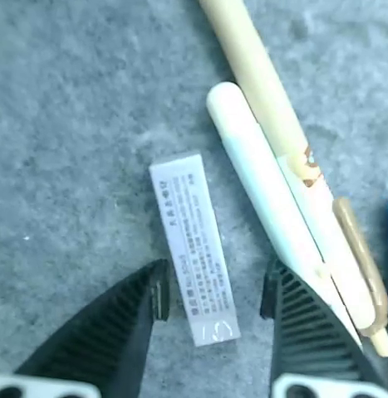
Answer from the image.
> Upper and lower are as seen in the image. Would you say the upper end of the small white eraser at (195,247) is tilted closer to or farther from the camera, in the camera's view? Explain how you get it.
Ends: upper (174,157); lower (217,343)
Axis, lower to upper (right, down, forward): (-0.21, -0.95, -0.24)
Result: Closer to the camera
